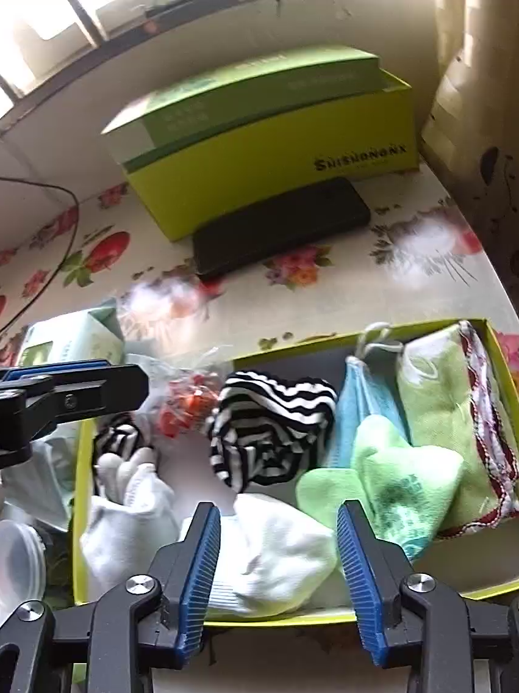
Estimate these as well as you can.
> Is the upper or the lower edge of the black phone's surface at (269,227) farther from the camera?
Upper
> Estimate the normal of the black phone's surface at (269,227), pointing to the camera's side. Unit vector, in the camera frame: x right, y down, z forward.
x=-0.33, y=-0.50, z=-0.80
